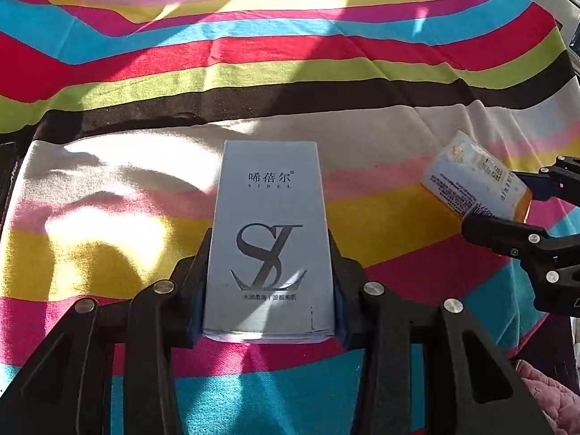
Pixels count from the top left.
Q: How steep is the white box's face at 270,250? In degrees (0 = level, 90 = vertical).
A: 5°.
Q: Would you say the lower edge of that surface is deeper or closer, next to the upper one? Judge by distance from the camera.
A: Closer.
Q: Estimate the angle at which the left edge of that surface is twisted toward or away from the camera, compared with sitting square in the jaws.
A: 3° away.
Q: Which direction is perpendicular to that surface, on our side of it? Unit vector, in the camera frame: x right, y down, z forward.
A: x=0.04, y=-0.47, z=-0.88
